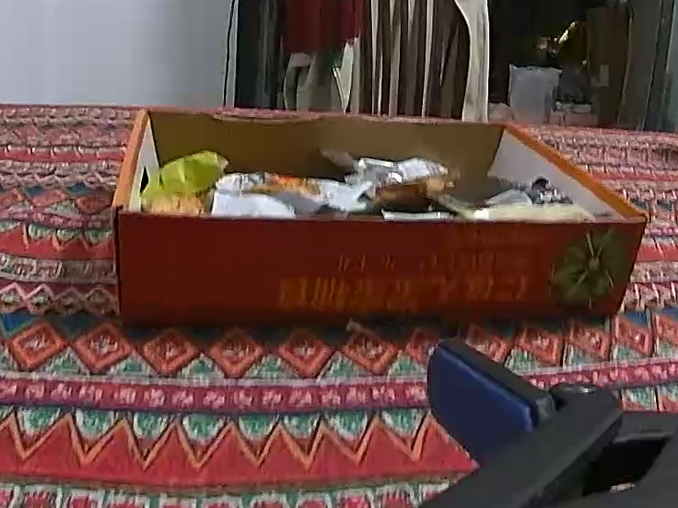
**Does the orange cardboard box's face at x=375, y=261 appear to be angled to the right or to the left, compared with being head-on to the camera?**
Right

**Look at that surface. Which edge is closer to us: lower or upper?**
Upper

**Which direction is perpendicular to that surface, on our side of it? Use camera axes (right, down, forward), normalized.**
[0.19, 0.49, -0.85]

